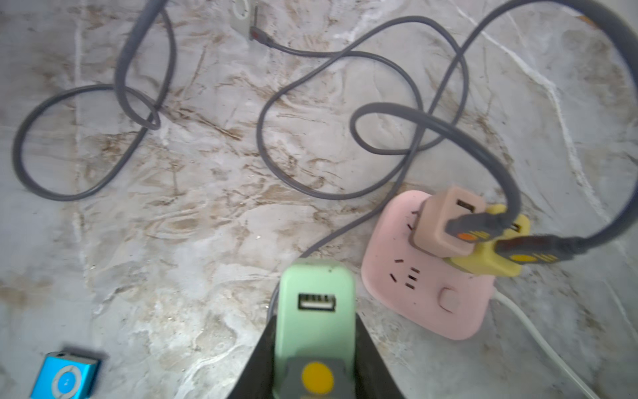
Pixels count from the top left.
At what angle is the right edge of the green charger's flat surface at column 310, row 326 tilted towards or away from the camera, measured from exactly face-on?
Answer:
2° towards the camera
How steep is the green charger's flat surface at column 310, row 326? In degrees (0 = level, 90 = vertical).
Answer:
3°
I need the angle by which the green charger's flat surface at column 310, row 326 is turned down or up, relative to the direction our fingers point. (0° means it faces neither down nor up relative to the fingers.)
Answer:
39° up
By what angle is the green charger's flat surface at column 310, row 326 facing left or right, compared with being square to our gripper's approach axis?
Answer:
1° left
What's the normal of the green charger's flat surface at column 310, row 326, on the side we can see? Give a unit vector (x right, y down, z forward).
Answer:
x=0.00, y=-0.21, z=-0.98
